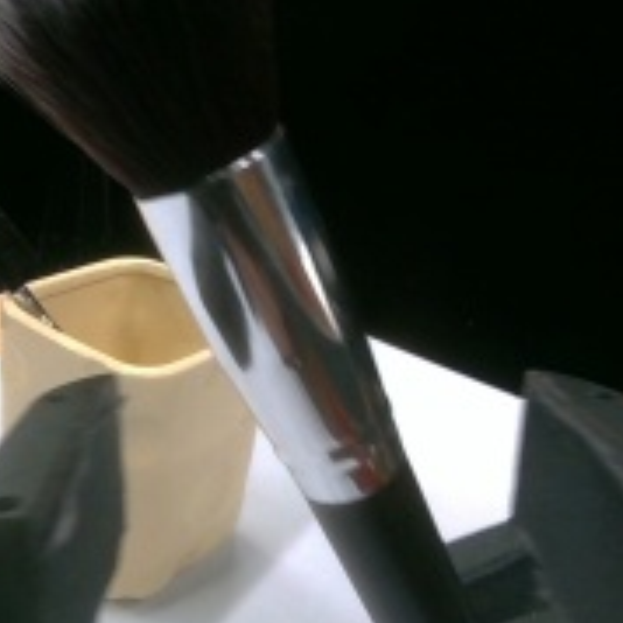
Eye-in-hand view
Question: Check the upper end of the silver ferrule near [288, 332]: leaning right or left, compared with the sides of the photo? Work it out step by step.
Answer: Ends: upper [213, 164]; lower [362, 497]
Result: Left

